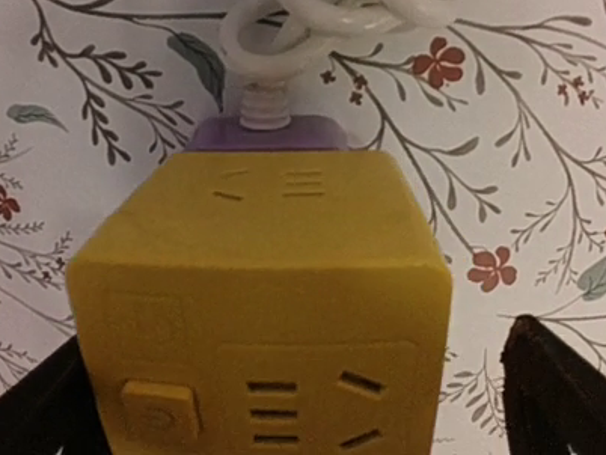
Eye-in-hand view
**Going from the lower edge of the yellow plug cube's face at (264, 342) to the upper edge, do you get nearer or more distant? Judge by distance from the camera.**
Nearer.

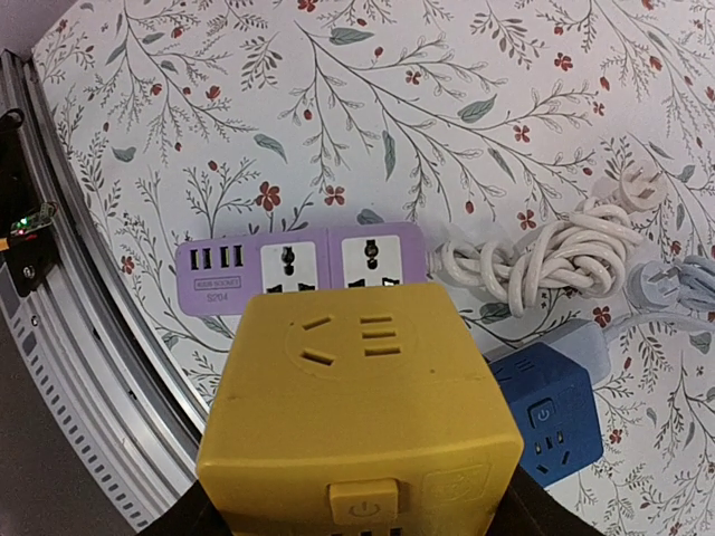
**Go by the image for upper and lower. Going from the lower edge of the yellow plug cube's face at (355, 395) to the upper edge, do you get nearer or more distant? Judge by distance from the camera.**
More distant.

